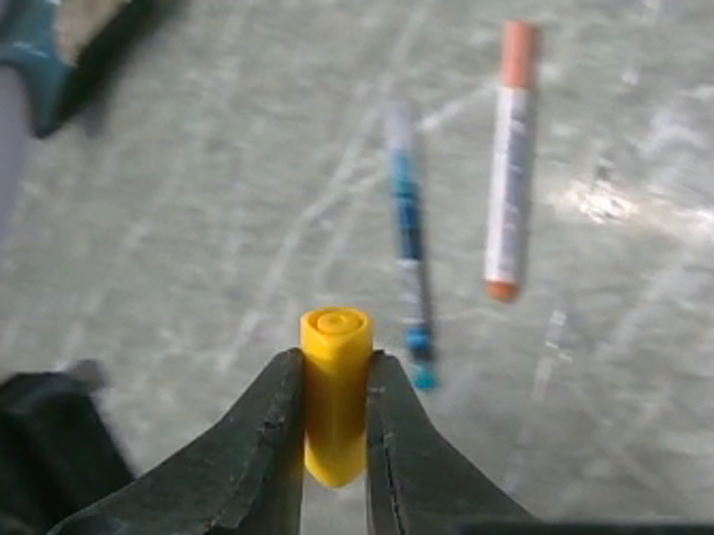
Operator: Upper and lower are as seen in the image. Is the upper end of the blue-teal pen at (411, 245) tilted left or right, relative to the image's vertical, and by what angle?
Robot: 5 degrees left
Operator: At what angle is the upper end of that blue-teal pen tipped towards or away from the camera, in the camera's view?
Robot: 18 degrees away from the camera
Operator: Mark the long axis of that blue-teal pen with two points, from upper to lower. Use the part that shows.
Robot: (398, 100) and (423, 389)
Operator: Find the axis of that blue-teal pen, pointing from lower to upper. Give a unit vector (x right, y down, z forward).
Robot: [-0.06, -0.96, 0.28]
